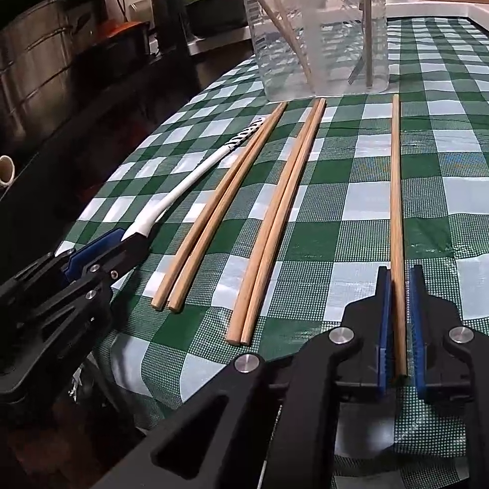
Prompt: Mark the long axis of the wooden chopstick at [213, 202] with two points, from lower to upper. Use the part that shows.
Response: [155, 309] and [286, 104]

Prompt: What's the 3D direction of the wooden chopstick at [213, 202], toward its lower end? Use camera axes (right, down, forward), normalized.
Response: [-0.38, 0.76, -0.53]

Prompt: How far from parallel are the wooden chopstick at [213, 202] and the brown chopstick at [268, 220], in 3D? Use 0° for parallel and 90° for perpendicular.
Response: 5°

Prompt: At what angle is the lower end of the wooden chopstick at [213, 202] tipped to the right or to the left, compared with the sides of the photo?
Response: 33° left

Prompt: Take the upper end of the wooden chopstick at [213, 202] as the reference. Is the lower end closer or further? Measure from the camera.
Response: Closer

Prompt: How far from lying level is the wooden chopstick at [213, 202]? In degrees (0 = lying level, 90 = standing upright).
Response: 0°

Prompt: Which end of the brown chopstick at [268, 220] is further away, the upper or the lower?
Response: Upper

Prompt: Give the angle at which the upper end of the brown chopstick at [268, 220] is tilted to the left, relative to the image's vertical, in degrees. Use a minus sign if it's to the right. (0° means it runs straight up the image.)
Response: -20

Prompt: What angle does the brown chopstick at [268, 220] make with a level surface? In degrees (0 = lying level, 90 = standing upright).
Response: 0°

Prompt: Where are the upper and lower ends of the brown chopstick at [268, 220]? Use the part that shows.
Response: [319, 99] and [232, 344]

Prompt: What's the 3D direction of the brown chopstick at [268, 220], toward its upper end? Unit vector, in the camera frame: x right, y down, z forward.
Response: [0.30, -0.76, 0.57]

